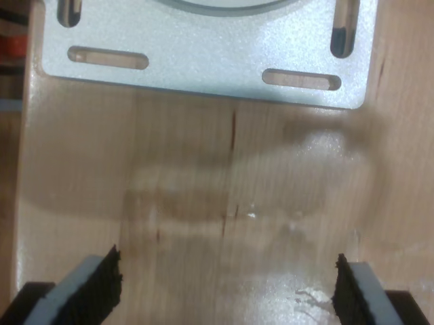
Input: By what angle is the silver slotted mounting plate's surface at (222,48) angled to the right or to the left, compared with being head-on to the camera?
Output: 0 deg
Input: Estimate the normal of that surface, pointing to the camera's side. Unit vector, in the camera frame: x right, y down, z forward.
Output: x=-0.01, y=0.12, z=-0.99
